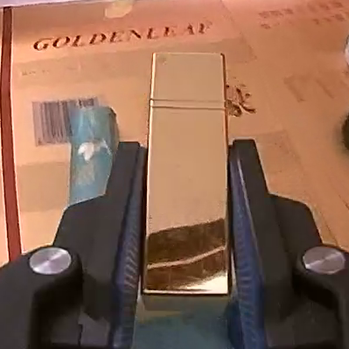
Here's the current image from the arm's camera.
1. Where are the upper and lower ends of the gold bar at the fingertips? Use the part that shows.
x=186, y=52 and x=187, y=309
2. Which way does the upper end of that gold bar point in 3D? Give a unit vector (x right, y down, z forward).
x=0.01, y=-0.93, z=0.36
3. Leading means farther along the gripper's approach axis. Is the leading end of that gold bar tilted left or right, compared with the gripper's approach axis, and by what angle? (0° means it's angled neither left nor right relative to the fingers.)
0°
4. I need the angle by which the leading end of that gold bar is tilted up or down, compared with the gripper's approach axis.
37° up
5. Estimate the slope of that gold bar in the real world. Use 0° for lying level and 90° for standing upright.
14°
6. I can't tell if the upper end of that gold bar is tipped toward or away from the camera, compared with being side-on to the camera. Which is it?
away
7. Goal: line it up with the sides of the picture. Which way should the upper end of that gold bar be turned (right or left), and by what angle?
0°
